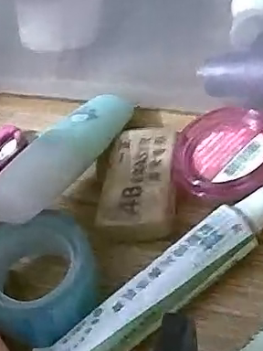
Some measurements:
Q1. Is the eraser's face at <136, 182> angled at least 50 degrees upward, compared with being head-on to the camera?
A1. no

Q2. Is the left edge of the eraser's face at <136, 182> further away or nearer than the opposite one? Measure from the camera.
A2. further away

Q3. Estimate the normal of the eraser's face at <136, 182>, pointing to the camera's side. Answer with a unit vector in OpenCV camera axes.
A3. (-0.34, -0.59, -0.73)

